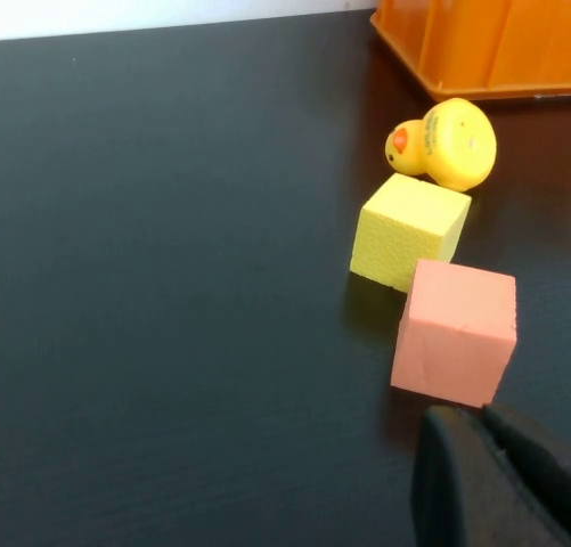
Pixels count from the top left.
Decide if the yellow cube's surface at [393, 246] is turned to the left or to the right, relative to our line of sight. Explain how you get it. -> Normal (right, down, forward): (-0.50, 0.49, -0.71)
Result: left
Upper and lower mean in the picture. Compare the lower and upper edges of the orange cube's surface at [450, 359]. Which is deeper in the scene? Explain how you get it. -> Normal (right, down, forward): (-0.28, 0.54, -0.80)
Result: lower
